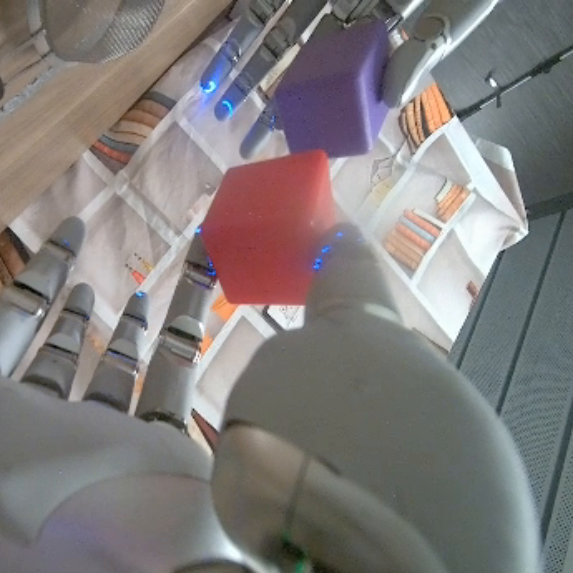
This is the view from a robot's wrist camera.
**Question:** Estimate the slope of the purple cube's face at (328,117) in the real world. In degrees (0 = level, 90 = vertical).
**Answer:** 85°

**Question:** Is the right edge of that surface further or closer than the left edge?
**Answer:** closer

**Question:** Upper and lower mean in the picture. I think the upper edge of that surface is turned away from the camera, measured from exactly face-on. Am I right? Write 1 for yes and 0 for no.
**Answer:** 0

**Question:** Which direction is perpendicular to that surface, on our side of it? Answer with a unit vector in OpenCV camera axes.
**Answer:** x=-0.36, y=0.74, z=-0.56

